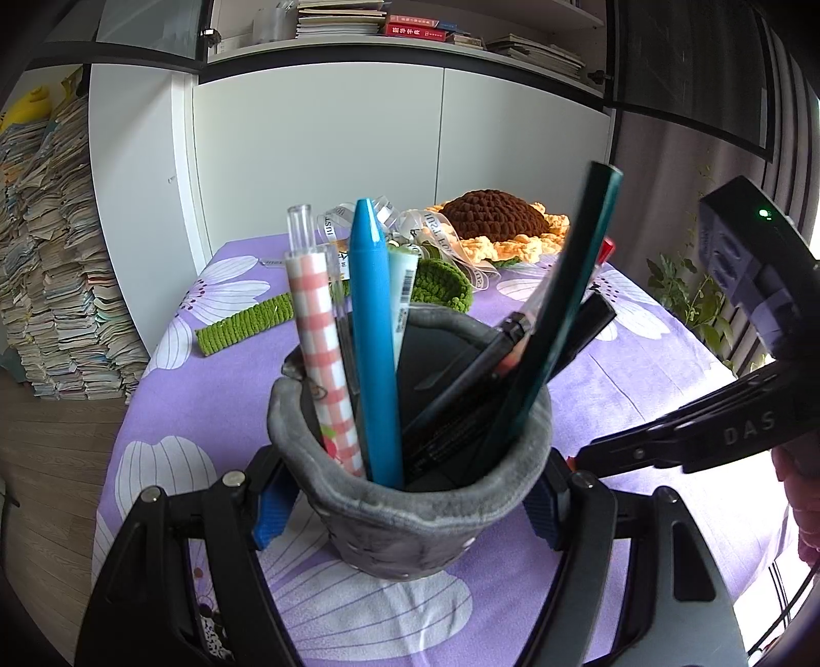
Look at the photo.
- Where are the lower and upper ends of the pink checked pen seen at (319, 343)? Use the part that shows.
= (352, 478) and (299, 205)
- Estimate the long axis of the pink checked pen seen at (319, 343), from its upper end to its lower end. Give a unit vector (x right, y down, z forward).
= (0.12, 0.97, 0.23)
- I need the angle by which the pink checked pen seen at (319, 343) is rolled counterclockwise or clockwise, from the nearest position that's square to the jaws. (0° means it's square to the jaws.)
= Counterclockwise by 8°
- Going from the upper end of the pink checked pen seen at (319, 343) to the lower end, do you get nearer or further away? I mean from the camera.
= Further away
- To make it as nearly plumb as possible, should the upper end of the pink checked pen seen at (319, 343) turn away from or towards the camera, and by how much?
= Turn it towards the camera by 26°
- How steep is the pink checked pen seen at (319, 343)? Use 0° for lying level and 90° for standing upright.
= 64°
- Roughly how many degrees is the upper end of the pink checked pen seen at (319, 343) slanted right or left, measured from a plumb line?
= Left by 2°
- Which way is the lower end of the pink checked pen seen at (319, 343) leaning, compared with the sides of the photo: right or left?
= Right
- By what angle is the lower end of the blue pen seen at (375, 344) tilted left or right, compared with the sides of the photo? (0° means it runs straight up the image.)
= Right by 4°
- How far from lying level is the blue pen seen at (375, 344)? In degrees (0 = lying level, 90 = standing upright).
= 67°
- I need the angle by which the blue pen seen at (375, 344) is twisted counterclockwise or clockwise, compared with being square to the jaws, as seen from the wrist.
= Counterclockwise by 2°
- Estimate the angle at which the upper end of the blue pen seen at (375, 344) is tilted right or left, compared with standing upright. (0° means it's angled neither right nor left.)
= Left by 3°
